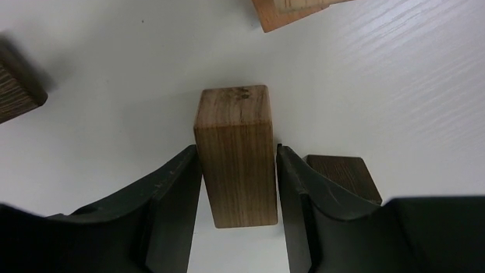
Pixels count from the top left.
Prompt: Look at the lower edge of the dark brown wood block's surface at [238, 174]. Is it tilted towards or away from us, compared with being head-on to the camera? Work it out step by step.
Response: Normal (right, down, forward): [-0.04, 0.60, -0.80]
Result: away

